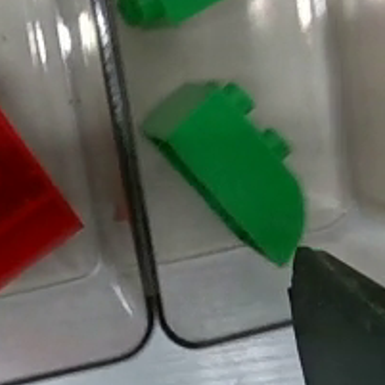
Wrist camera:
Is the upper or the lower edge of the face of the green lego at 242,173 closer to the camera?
The upper edge

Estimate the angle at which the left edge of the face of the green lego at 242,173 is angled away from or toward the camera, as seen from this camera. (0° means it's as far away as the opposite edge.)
20 deg toward the camera

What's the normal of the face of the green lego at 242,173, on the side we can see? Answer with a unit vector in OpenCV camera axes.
x=0.28, y=0.16, z=-0.95

